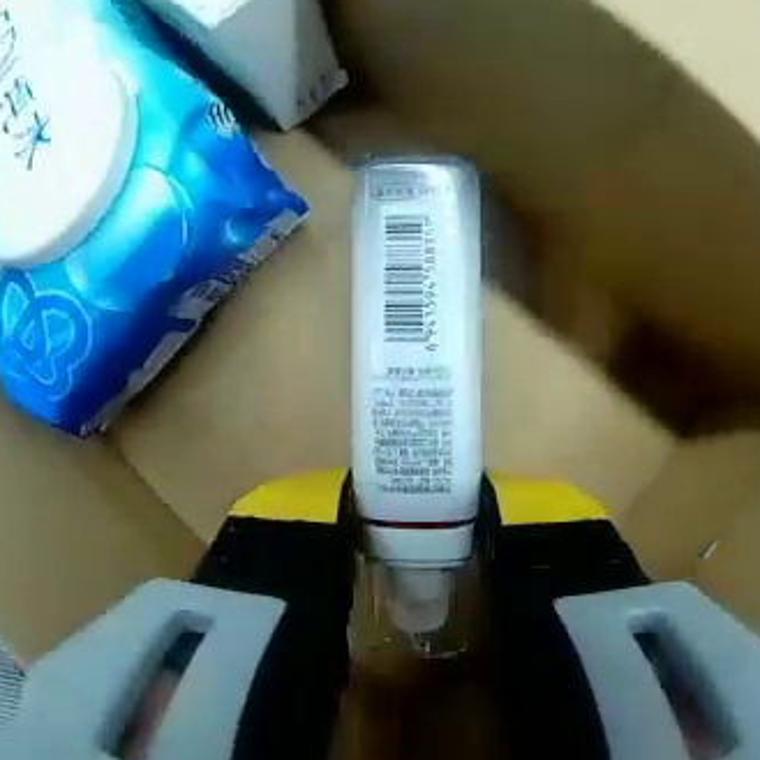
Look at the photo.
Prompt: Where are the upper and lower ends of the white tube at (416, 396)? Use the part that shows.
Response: (412, 158) and (418, 631)

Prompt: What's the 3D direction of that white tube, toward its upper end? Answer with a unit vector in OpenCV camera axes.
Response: (-0.02, -0.99, -0.15)

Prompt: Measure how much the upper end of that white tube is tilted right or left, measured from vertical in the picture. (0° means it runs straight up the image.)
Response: 1° left

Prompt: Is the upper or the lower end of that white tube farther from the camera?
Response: the lower end

